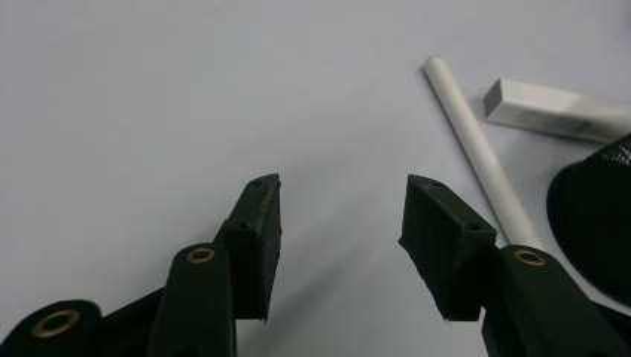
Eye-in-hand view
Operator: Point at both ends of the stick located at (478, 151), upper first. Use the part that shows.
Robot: (430, 56) and (530, 253)
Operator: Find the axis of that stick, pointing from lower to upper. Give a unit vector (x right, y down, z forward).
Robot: (-0.23, -0.88, 0.41)
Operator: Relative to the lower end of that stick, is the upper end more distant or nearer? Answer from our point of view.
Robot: More distant
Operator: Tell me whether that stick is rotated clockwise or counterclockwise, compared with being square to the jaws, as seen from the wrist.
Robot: Counterclockwise
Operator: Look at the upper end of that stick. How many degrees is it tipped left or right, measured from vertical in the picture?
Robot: 27° left
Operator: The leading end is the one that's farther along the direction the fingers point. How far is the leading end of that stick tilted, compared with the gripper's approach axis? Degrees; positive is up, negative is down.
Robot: 48
